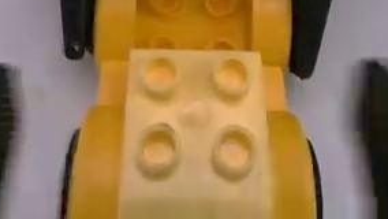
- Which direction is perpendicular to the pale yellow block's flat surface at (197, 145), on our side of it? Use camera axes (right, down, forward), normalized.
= [0.07, -0.25, -0.97]
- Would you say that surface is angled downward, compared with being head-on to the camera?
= no
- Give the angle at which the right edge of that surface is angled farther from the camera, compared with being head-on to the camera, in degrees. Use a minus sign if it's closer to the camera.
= 4
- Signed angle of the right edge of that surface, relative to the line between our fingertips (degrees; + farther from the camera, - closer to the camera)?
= 3
